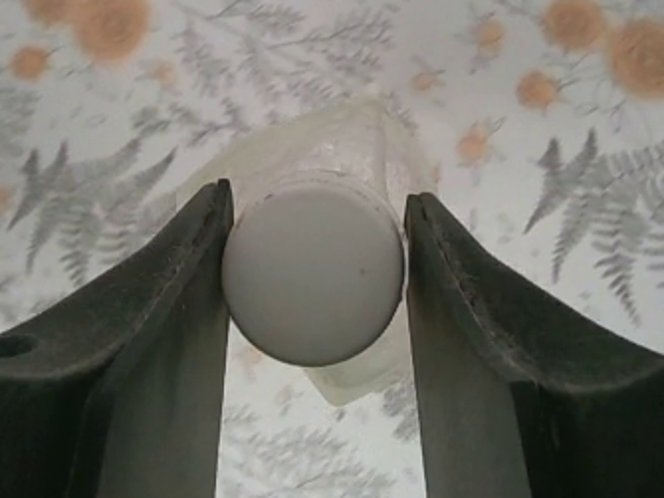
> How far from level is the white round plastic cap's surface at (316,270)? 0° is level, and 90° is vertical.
17°
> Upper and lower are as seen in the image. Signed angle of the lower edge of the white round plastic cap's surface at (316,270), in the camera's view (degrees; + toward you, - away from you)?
-4
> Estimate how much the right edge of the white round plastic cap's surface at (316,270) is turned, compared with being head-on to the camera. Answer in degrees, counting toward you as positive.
-5
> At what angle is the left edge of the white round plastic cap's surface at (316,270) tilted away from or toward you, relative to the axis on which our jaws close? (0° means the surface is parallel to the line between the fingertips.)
6° toward me
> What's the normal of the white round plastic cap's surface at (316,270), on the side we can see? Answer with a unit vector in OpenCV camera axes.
[0.10, 0.05, -0.99]
